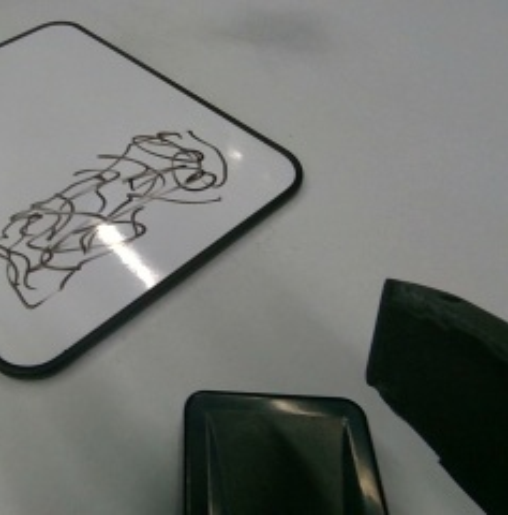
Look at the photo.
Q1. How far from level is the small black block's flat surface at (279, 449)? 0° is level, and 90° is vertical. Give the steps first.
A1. Normal (right, down, forward): x=0.19, y=-0.57, z=-0.80
Up: x=0.18, y=-0.59, z=-0.79
Result: 1°

